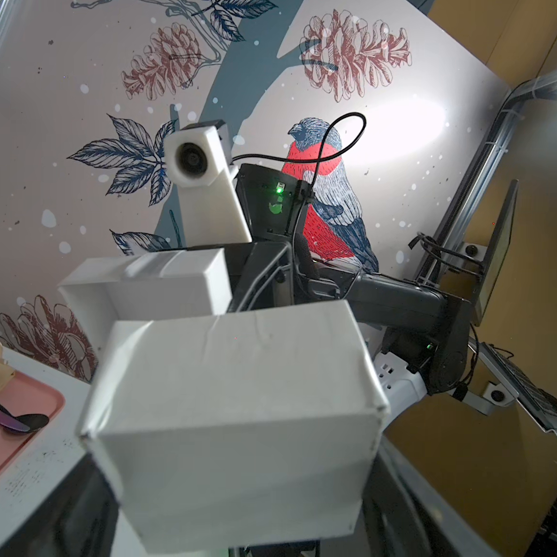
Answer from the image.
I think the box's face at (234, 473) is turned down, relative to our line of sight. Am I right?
yes
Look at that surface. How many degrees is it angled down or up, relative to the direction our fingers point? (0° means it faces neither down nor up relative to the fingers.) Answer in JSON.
{"direction": "down", "degrees": 4}
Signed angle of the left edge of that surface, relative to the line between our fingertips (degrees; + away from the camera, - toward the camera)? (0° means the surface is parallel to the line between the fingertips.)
-2
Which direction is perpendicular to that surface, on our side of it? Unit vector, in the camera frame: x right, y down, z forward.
x=0.14, y=0.55, z=-0.82
